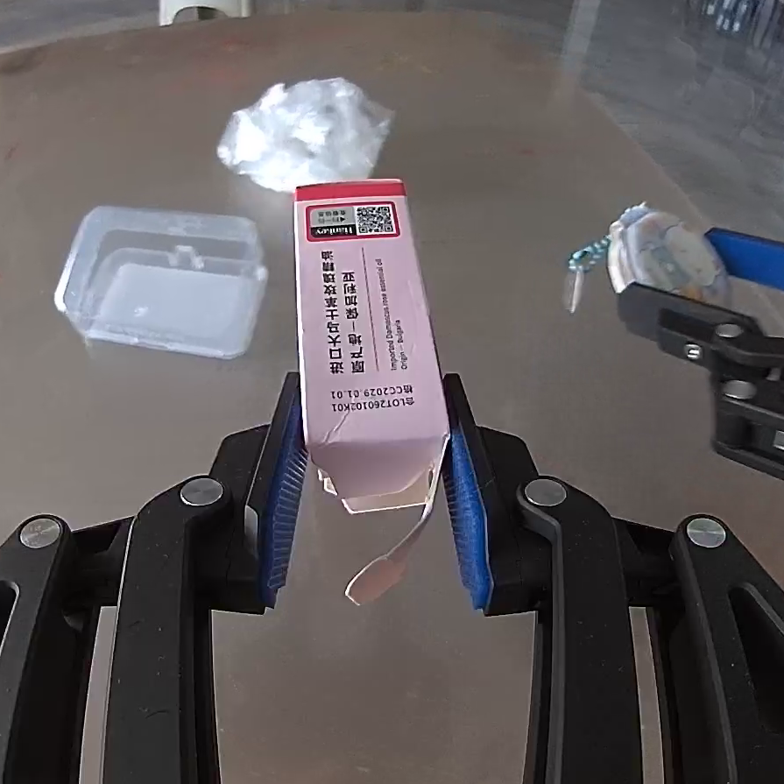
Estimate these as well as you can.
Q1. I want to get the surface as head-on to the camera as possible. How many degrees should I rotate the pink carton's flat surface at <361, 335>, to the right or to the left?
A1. Turn it 2° left

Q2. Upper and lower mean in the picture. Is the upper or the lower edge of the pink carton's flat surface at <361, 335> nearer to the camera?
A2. Lower

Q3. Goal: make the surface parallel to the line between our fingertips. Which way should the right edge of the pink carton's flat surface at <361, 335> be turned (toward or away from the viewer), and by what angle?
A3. Turn it 2° toward the viewer

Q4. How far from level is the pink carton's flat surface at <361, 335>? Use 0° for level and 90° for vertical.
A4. 7°

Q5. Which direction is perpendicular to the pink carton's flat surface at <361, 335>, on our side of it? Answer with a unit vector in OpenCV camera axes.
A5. [0.08, -0.42, -0.91]

